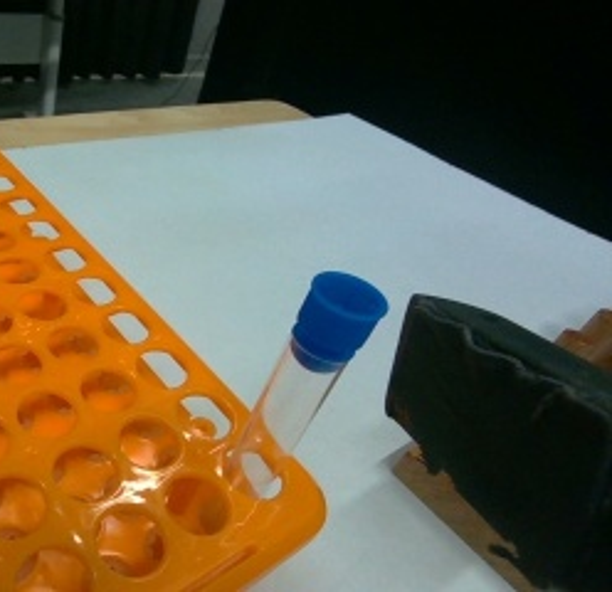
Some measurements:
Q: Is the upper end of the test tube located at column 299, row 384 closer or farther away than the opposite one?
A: Closer
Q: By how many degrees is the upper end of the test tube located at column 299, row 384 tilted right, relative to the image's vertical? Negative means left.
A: 30
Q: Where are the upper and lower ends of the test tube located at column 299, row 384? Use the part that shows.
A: column 358, row 279 and column 240, row 487
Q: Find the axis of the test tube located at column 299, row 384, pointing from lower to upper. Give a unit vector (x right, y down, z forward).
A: x=0.35, y=-0.76, z=-0.55
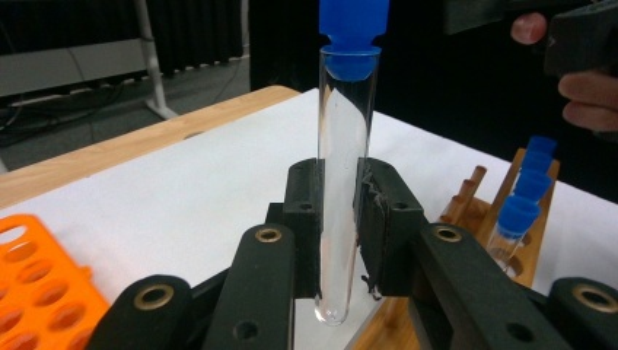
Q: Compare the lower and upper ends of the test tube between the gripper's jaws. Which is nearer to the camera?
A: Upper
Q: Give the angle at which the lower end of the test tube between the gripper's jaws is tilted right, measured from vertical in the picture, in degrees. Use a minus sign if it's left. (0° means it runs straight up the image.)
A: -3
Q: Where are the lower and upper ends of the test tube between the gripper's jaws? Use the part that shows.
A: column 332, row 324 and column 348, row 47
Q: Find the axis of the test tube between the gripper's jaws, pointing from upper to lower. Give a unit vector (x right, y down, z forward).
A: x=0.00, y=0.87, z=0.49
